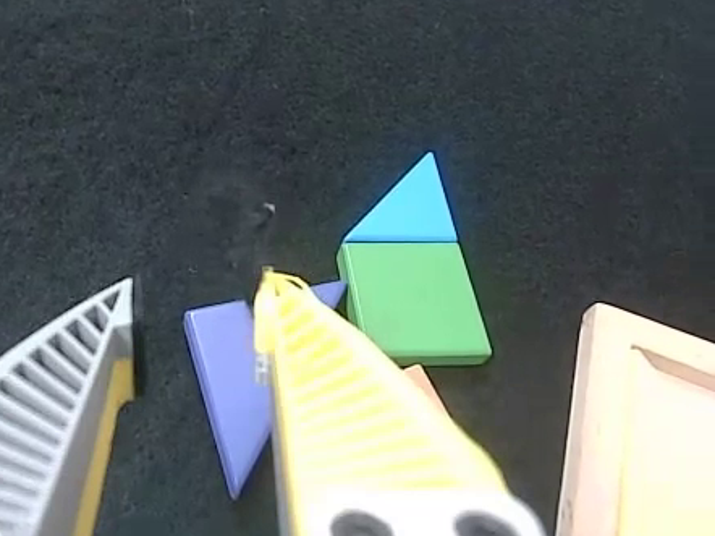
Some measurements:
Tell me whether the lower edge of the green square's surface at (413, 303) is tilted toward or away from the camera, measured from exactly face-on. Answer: Toward
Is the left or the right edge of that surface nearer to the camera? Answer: Left
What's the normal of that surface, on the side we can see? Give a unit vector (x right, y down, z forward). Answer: [0.27, -0.47, -0.84]
